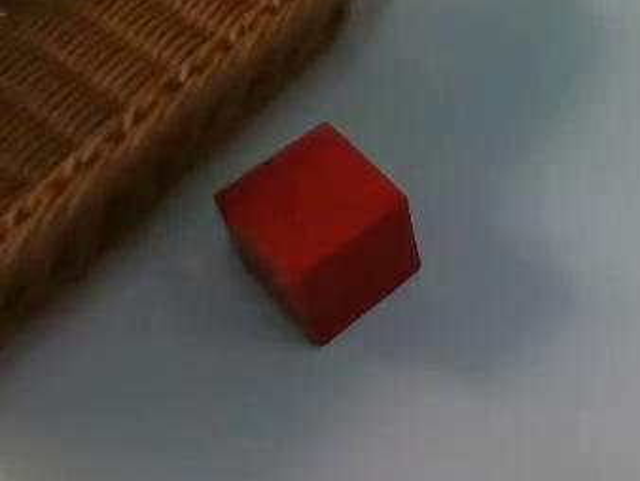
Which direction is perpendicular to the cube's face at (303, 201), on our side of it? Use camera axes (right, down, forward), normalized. x=-0.21, y=-0.55, z=-0.81
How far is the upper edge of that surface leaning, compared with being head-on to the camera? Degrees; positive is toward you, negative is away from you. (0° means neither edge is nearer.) -36
